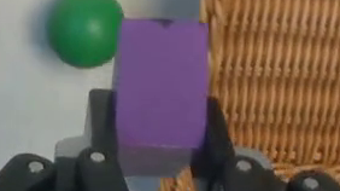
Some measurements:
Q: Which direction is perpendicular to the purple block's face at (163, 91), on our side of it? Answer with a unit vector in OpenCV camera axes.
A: x=0.17, y=-0.36, z=-0.92
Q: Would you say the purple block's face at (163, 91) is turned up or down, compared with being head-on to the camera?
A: Up.
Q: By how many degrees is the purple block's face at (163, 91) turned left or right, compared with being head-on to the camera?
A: Right by 10 deg.
